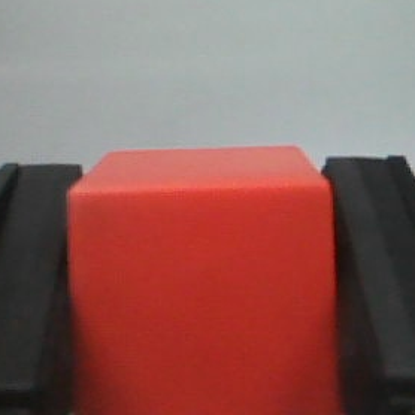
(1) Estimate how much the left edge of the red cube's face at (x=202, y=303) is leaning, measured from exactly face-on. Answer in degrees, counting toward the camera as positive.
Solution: 2
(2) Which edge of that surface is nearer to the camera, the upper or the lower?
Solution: the upper edge
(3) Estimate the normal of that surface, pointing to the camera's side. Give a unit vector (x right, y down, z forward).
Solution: x=0.04, y=0.28, z=-0.96
